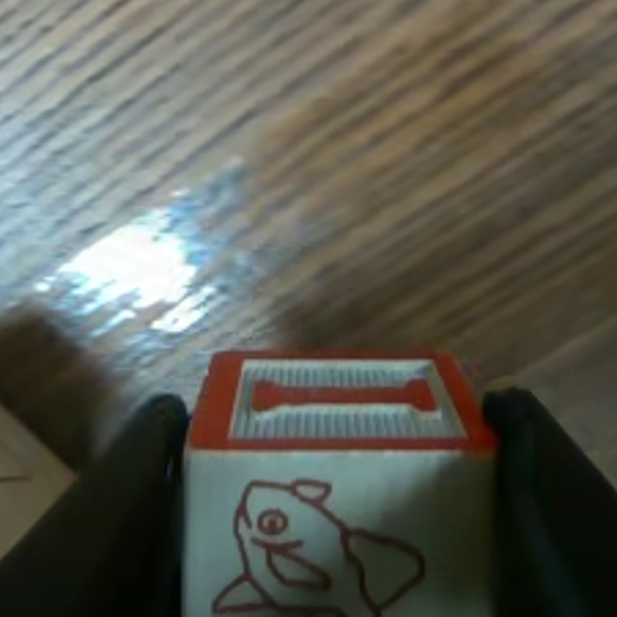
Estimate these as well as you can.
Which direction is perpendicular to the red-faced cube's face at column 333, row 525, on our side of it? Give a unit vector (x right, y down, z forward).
[0.02, 0.23, -0.97]
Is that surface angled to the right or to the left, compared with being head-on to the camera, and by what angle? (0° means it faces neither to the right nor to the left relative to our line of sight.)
3° right
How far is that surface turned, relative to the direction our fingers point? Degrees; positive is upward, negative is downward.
24
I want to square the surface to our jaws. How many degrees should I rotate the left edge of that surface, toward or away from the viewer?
turn it 3° away from the viewer
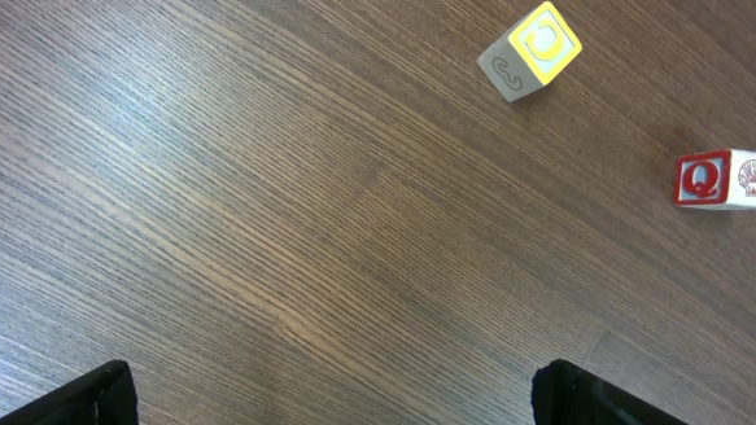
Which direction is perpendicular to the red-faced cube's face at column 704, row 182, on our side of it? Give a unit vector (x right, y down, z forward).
[-0.96, -0.04, -0.29]
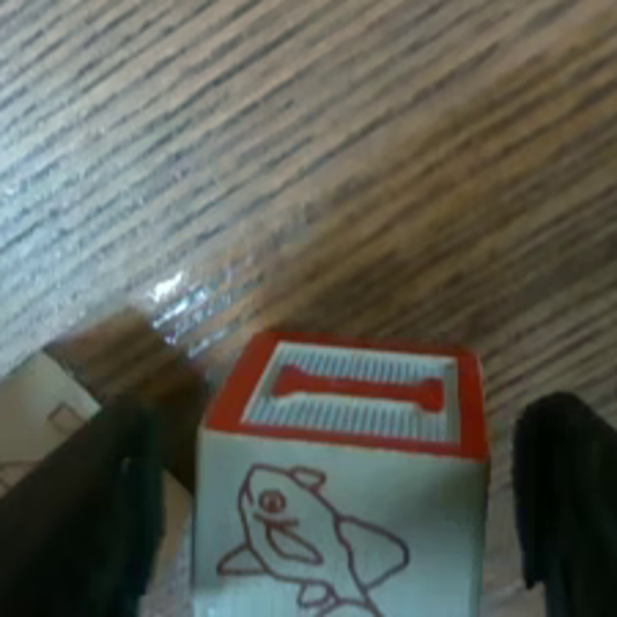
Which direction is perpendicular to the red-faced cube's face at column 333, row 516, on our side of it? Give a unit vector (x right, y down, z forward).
[-0.18, 0.32, -0.93]
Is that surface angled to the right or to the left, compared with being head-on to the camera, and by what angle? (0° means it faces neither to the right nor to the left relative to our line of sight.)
10° left
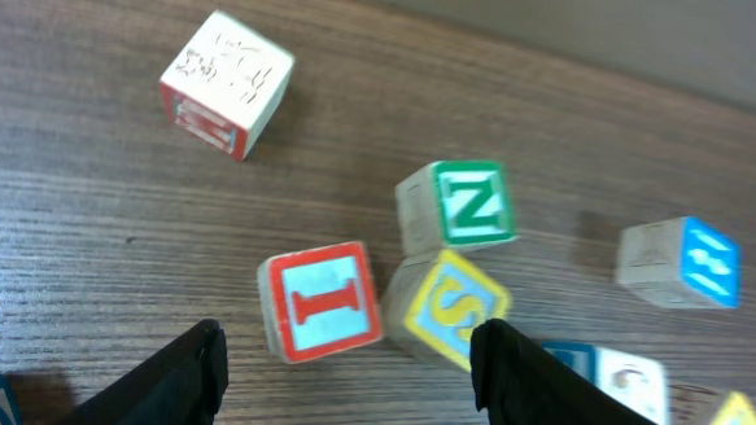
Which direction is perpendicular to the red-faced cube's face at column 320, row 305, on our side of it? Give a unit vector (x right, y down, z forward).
[0.34, -0.24, -0.91]
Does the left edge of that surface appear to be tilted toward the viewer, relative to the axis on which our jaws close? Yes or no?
yes
